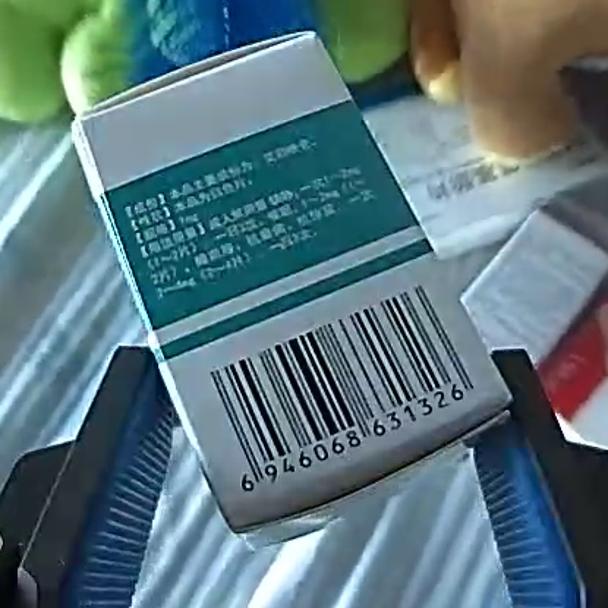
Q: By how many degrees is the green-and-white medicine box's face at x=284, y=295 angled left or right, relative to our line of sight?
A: left by 1 degree
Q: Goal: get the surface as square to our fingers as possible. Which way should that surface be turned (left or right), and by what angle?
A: turn it left by 1 degree
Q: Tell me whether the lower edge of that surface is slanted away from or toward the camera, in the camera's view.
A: toward
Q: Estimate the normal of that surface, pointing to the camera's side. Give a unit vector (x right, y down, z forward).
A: x=0.00, y=-0.30, z=-0.95
